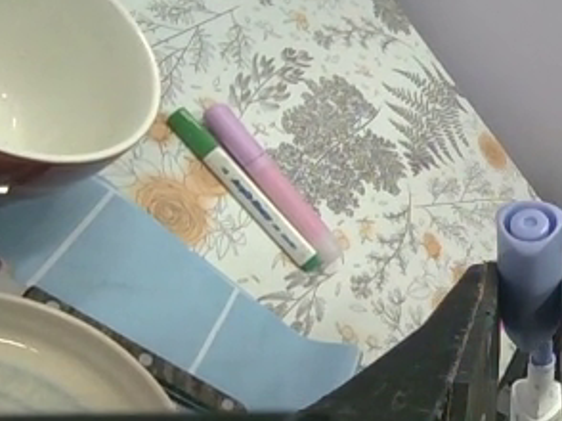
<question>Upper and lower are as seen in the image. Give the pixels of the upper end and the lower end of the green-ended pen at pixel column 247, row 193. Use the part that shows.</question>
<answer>column 173, row 113 and column 317, row 269</answer>
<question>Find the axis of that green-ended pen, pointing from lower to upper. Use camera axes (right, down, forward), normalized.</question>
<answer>x=-0.66, y=-0.75, z=-0.05</answer>
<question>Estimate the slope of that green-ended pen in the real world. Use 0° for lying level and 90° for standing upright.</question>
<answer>1 deg</answer>
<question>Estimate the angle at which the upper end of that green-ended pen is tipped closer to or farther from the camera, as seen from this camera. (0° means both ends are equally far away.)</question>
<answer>closer to the camera by 1 deg</answer>
